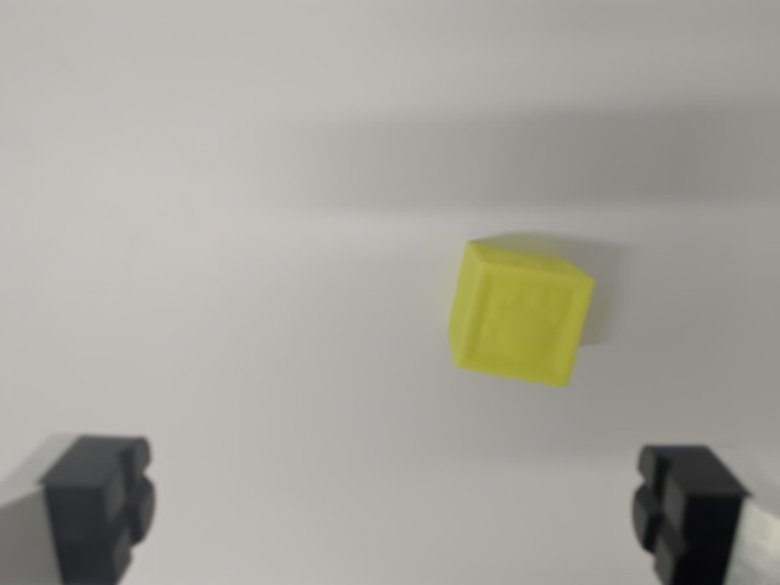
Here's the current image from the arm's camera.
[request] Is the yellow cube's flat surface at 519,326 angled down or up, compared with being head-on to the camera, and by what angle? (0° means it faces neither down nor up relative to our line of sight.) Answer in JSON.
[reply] {"direction": "down", "degrees": 20}
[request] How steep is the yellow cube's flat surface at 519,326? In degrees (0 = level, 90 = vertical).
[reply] 2 degrees.
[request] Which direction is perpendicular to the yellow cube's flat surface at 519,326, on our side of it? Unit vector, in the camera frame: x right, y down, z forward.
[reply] x=0.00, y=0.29, z=-0.96
